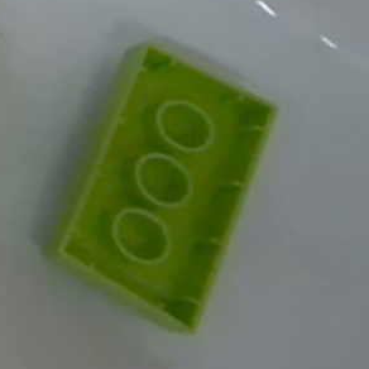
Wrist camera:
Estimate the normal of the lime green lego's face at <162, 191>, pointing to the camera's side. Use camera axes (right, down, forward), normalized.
(0.48, -0.17, -0.86)
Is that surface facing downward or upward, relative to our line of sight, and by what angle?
Up by 10 degrees.
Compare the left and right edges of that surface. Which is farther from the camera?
Right.
